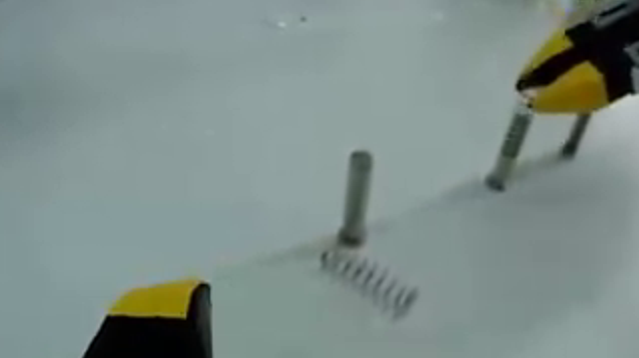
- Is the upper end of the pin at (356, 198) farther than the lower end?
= nope
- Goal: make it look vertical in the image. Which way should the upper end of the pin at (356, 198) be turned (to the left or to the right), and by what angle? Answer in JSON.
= {"turn": "left", "degrees": 7}
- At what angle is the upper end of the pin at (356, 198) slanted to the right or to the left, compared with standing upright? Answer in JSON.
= {"direction": "right", "degrees": 1}
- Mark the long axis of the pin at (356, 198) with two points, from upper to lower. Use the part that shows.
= (362, 150) and (351, 246)
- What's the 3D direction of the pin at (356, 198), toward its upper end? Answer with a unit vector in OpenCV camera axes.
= [0.06, -0.78, -0.62]
